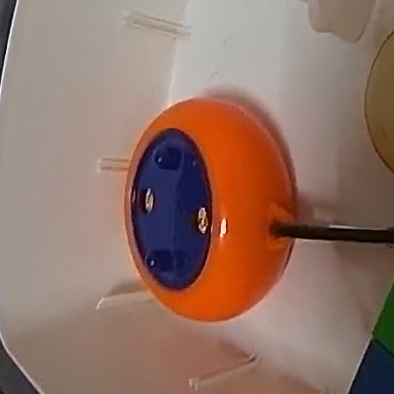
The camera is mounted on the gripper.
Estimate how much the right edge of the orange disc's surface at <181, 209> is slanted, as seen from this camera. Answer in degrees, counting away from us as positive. -53
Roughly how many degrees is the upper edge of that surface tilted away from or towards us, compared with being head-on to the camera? Towards us by 2 deg.
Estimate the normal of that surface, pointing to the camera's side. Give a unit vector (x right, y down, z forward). (-0.78, 0.00, -0.63)
